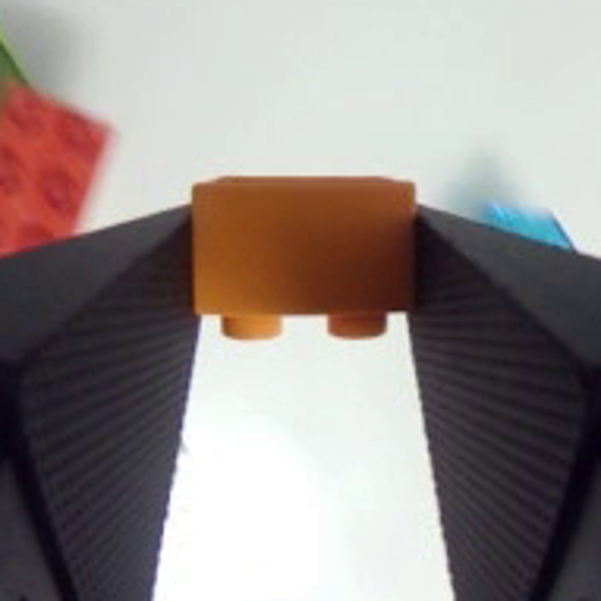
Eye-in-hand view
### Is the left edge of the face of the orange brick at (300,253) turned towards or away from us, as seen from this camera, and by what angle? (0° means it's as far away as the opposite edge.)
Towards by 1°

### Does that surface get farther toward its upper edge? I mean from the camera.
No

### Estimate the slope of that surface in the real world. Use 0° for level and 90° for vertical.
20°

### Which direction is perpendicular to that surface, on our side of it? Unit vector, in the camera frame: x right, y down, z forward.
(0.01, 0.26, -0.97)

